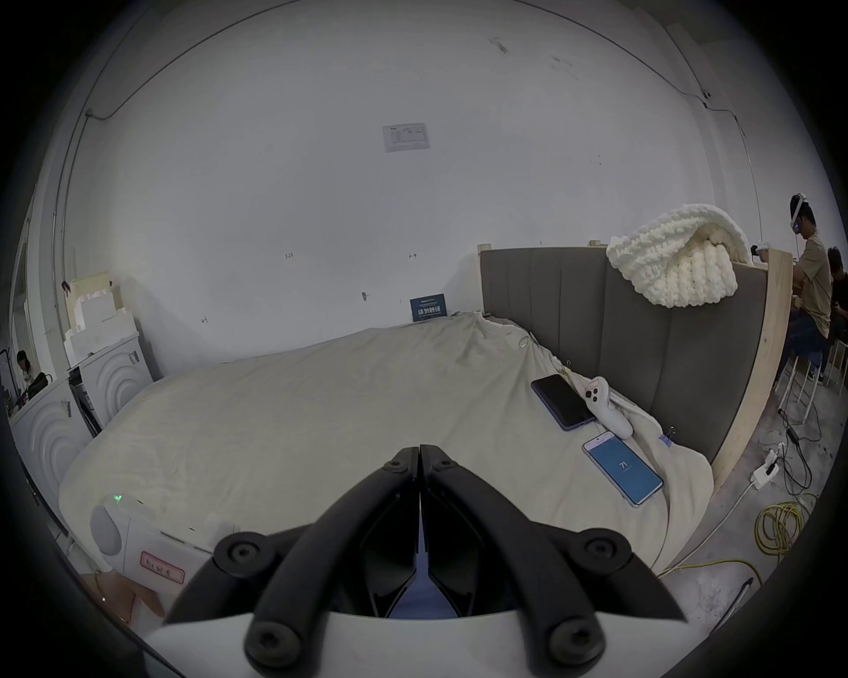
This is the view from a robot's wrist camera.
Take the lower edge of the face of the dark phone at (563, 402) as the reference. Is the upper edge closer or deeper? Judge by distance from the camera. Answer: deeper
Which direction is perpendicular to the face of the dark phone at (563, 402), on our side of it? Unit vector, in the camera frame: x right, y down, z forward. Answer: x=-0.20, y=-0.89, z=-0.40
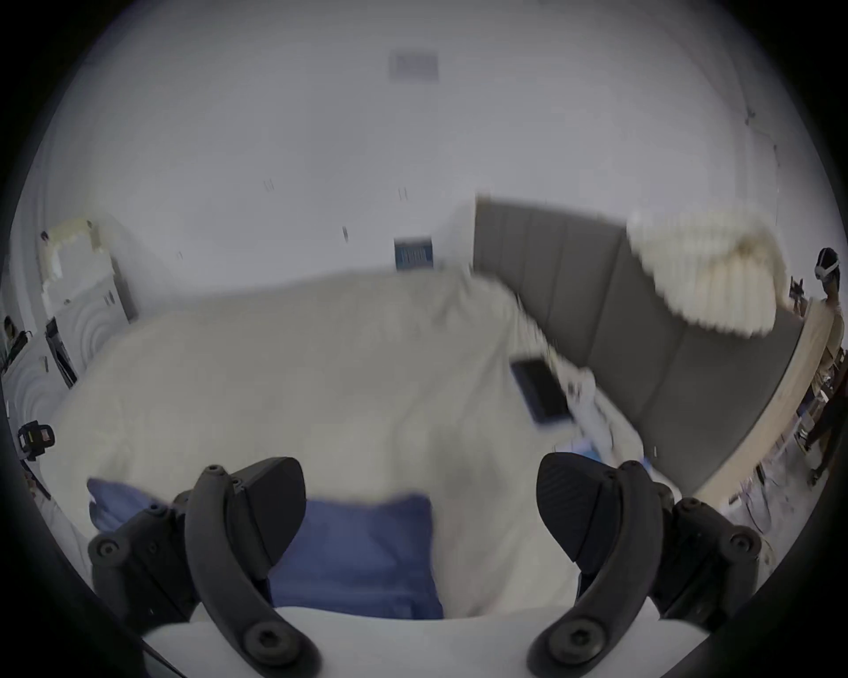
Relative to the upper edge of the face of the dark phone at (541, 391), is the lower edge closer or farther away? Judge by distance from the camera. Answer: closer
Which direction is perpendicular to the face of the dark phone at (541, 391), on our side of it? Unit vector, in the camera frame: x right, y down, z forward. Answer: x=-0.06, y=-0.79, z=-0.60
